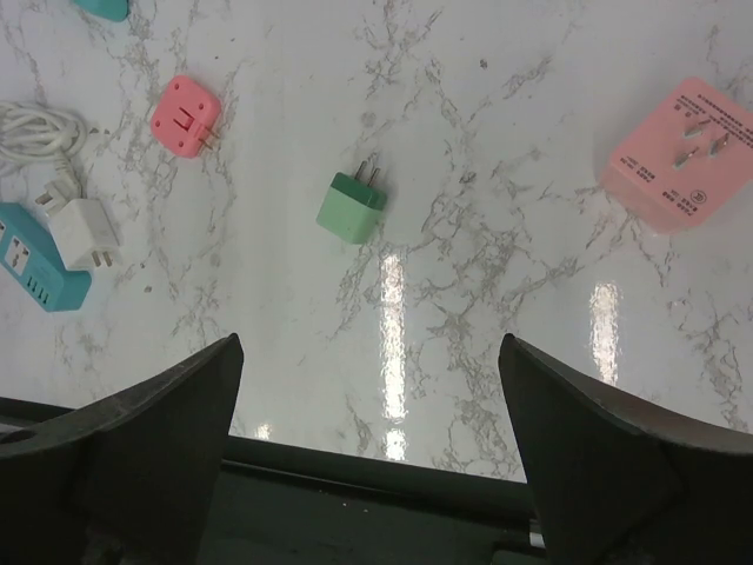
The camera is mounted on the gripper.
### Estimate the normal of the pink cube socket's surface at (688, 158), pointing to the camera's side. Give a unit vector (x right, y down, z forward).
(-0.35, 0.00, -0.94)

